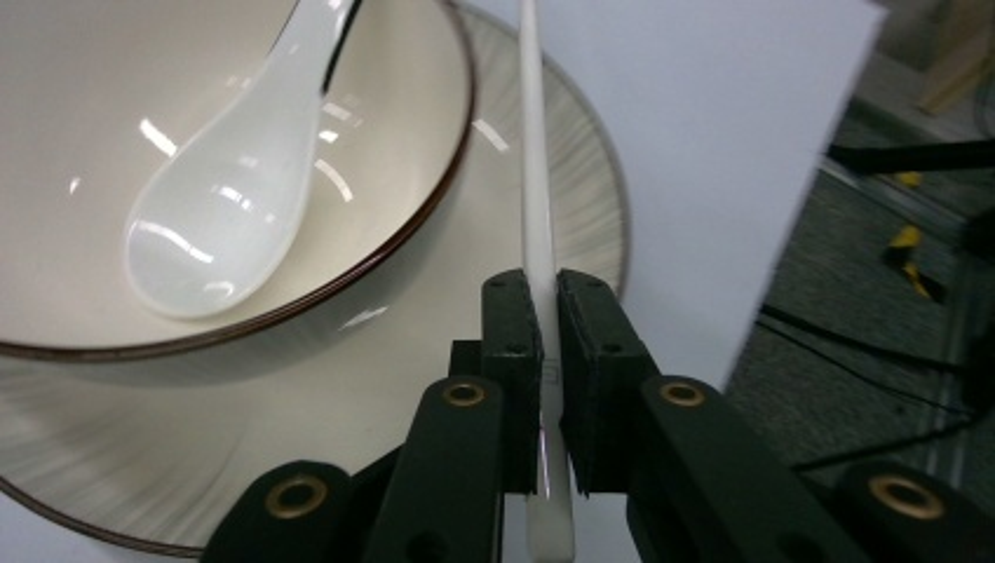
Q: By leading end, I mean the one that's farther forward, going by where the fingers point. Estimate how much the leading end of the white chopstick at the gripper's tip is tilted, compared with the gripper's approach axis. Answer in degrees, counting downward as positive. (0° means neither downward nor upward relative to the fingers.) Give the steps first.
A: Ends: upper (523, 1); lower (560, 561)
Axis, lower to upper (right, down, forward): [-0.02, -0.88, 0.47]
Fingers: [-0.01, -0.31, 0.95]
Result: -44
